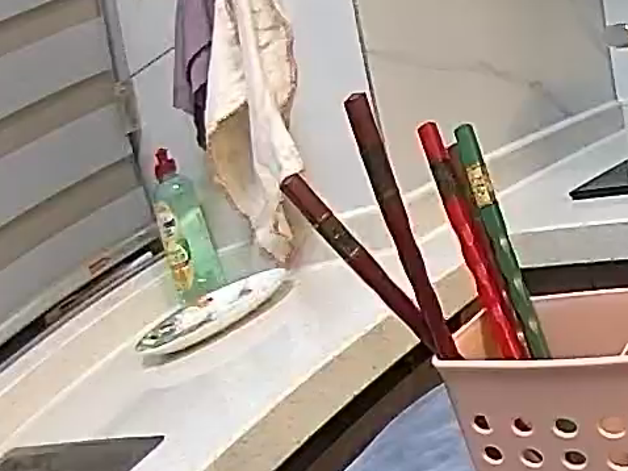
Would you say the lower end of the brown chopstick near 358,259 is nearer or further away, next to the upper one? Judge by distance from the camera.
further away
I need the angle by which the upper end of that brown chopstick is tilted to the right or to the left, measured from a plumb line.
left by 23°
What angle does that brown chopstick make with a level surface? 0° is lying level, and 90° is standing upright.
67°
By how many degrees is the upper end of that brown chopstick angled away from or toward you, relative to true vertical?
toward by 3°
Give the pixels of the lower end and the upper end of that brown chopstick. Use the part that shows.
433,341 and 286,178
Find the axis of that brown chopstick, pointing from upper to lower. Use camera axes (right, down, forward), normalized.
(0.68, 0.71, 0.18)
